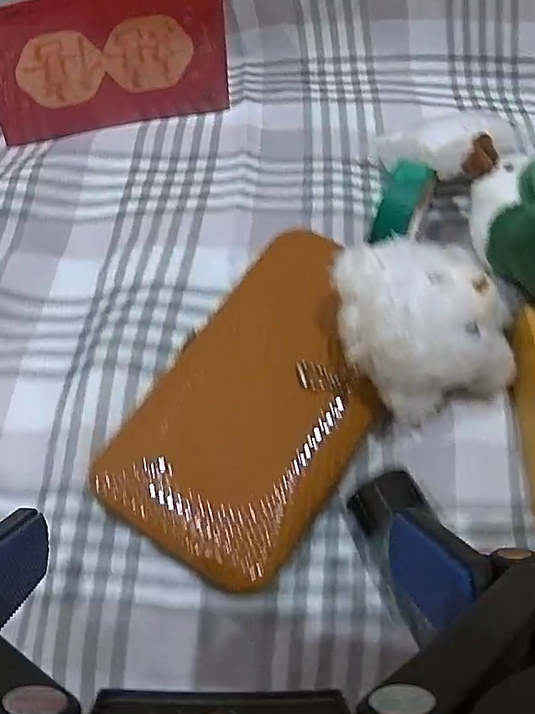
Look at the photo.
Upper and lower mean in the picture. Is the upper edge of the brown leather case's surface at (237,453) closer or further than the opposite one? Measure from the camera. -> Further
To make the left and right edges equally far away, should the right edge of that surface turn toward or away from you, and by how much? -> Turn it away from me by 2 degrees
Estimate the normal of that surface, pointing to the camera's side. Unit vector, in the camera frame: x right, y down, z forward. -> x=0.00, y=-0.48, z=-0.88
